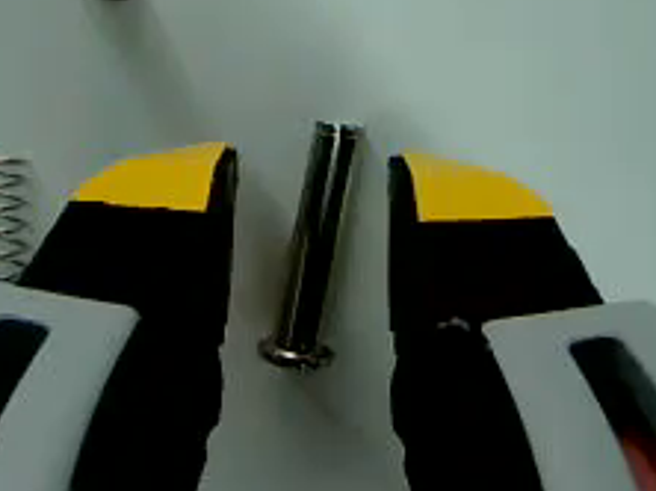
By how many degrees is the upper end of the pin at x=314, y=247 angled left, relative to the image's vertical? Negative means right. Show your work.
Ends: upper x=335, y=123; lower x=292, y=369
Result: -10

